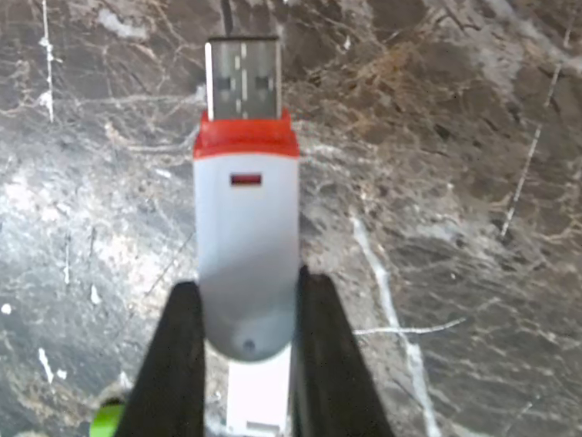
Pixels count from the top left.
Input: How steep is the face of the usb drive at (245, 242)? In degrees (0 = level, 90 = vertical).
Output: 9 degrees.
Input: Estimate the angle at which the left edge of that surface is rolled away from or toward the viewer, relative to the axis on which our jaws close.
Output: 0 degrees.
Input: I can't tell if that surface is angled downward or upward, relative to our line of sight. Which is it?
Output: Downward.
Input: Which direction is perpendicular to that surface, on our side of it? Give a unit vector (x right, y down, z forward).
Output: (0.07, 0.53, -0.85)
